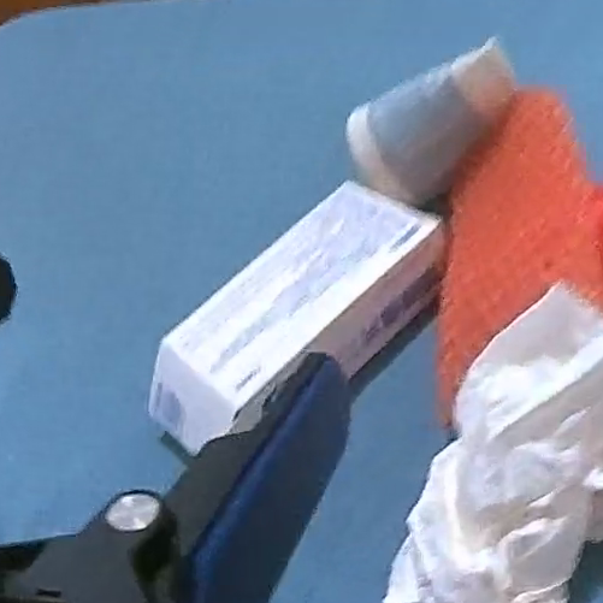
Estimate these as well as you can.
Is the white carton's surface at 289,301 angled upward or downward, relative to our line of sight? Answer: up
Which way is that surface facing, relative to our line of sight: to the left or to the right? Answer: left
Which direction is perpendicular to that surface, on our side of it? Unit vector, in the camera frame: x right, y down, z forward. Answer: [-0.37, -0.68, -0.63]
